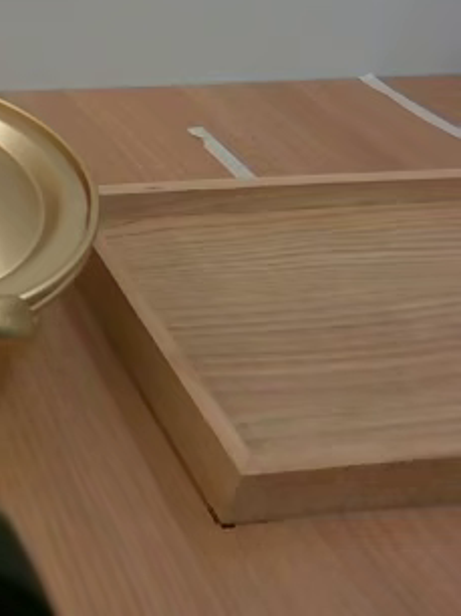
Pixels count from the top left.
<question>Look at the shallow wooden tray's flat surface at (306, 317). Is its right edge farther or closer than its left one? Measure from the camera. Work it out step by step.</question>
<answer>Normal (right, down, forward): x=0.29, y=-0.75, z=-0.60
Result: Farther</answer>
